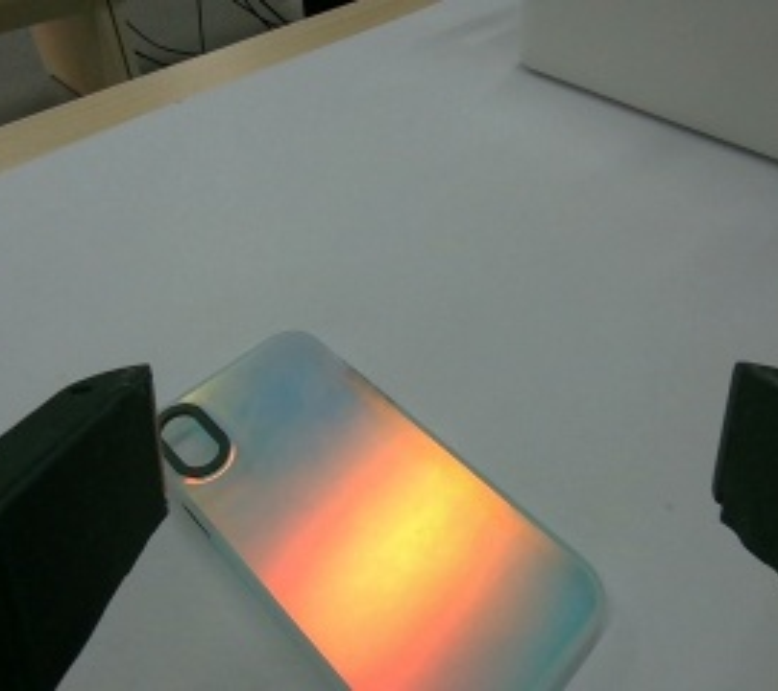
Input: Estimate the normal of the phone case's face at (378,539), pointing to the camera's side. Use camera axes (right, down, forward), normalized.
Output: [0.02, -0.69, -0.72]
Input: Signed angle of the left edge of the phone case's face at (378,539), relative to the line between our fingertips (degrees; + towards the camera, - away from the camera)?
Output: 1
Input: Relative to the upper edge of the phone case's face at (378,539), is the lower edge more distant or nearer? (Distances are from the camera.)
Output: Nearer.
